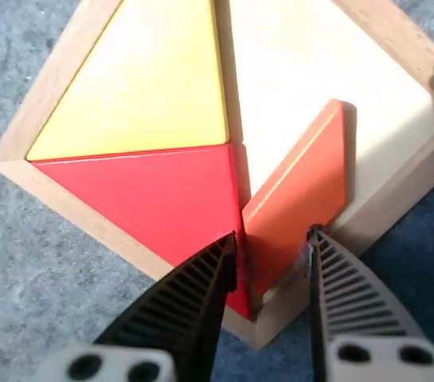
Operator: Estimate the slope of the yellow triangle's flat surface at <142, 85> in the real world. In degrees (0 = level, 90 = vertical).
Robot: 1°
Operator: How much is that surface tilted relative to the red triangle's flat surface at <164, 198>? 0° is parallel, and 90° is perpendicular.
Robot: 3°
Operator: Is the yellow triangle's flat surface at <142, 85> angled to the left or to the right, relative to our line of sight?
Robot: left
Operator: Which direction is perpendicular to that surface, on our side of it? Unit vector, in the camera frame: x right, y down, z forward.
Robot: (-0.16, 0.29, -0.94)
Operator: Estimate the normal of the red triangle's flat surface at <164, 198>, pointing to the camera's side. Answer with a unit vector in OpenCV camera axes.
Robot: (-0.15, 0.33, -0.93)
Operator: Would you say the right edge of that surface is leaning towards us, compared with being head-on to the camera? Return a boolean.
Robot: true
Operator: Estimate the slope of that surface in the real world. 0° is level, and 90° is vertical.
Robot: 1°
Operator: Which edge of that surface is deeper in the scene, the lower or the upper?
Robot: lower
